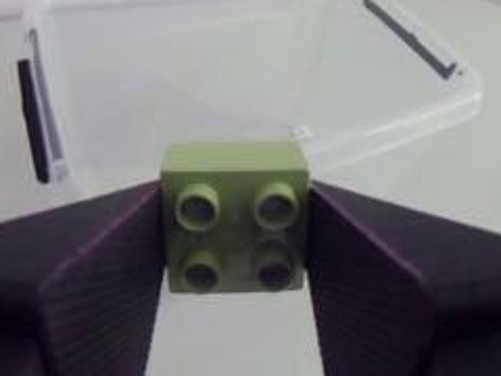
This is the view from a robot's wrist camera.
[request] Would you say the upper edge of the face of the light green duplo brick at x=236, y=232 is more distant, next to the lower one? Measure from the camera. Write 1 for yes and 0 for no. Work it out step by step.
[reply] Normal (right, down, forward): [0.03, 0.39, -0.92]
Result: 0
